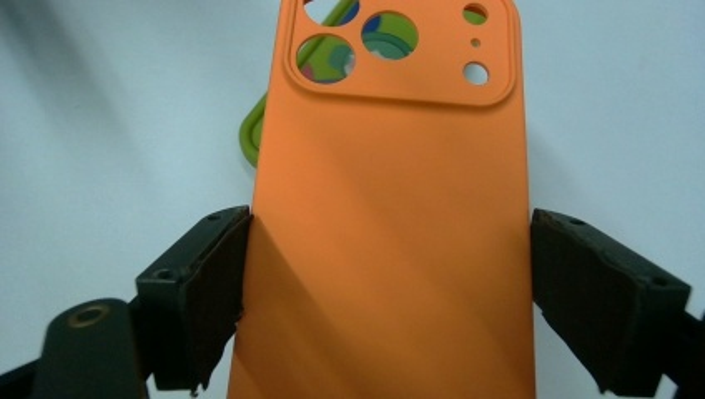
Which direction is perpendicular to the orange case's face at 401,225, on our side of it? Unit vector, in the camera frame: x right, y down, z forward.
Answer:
[0.00, -0.16, -0.99]
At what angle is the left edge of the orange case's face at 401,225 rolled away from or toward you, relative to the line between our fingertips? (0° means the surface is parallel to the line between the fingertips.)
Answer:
0 deg.
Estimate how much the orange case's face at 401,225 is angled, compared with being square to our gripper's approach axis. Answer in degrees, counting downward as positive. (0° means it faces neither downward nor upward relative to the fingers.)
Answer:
-26
